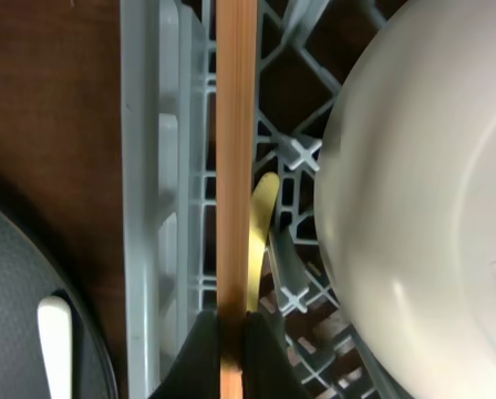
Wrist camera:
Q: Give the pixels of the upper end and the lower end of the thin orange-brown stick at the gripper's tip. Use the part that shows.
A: (235, 0) and (231, 398)
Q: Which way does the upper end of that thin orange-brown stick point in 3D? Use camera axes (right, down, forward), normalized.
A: [0.02, -0.97, -0.25]
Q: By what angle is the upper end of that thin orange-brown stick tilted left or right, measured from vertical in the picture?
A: Right by 1 deg.
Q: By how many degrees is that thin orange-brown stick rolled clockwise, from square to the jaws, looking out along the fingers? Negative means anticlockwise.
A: 0
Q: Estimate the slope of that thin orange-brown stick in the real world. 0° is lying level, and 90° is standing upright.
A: 4 deg.
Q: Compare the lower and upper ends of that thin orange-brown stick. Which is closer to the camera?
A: Upper.
